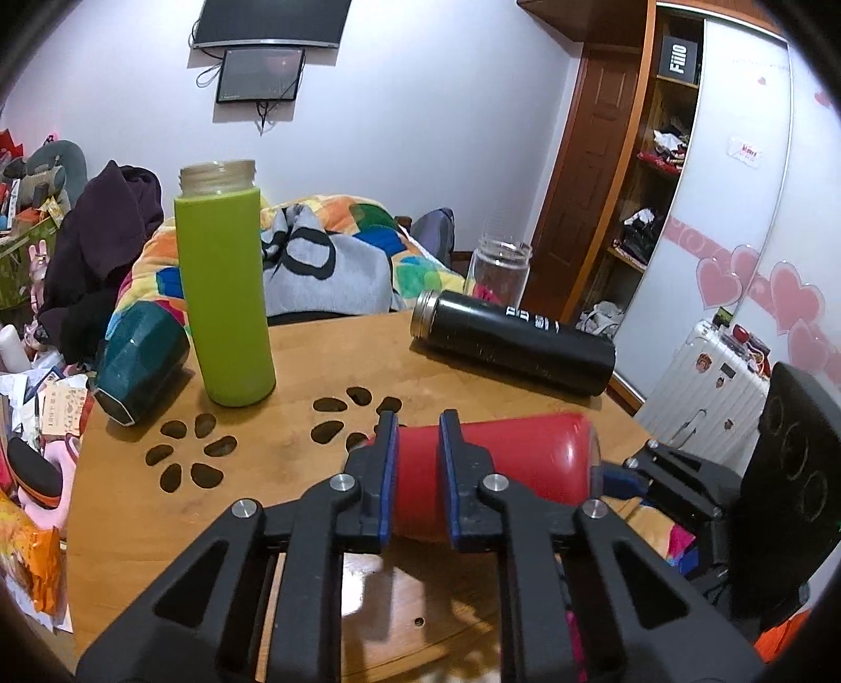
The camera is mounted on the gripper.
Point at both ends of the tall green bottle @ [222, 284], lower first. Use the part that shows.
[243, 405] and [219, 161]

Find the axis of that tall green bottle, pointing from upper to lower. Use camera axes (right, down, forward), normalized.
(-0.15, 0.85, 0.51)

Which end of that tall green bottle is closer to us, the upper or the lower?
the upper end

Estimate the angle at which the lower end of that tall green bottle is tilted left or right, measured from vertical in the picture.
right by 6 degrees

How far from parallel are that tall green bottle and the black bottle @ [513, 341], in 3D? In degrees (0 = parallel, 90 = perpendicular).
88 degrees

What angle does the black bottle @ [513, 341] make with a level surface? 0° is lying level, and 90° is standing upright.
2 degrees

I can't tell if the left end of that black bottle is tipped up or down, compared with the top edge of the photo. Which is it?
up

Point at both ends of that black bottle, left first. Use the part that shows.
[413, 309] and [611, 375]

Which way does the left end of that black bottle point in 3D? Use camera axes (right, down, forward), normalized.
(-0.94, -0.31, 0.15)

